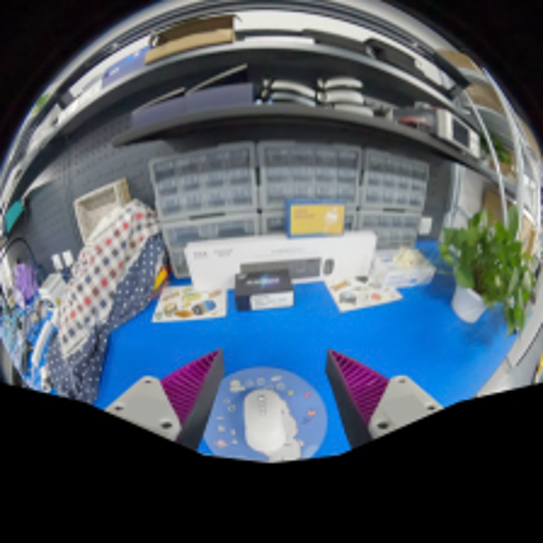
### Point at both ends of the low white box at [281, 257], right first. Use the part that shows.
[376, 256] and [185, 261]

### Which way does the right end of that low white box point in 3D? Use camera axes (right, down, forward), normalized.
(1.00, -0.03, 0.08)

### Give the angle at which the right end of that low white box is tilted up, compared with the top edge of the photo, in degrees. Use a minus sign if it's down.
2

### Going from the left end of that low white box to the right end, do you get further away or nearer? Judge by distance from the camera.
further away

